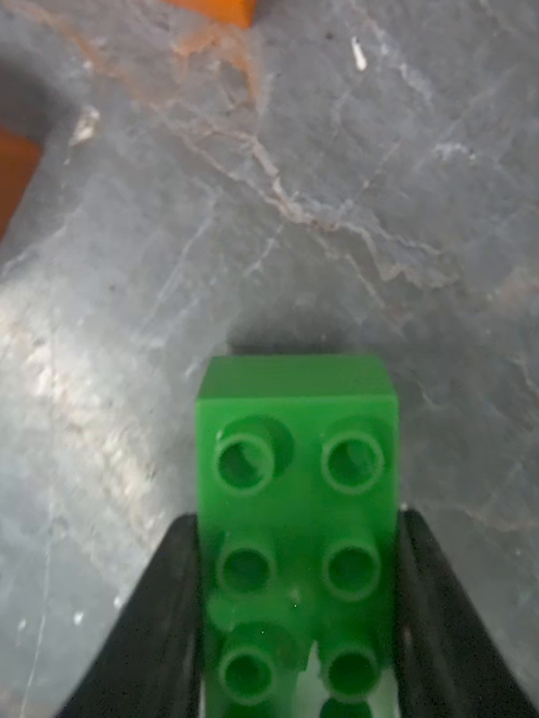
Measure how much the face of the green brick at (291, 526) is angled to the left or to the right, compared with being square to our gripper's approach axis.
2° right
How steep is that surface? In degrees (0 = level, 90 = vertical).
4°
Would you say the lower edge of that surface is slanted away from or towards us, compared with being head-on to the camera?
Away
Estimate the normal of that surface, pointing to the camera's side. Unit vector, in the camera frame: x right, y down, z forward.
x=-0.03, y=0.24, z=-0.97
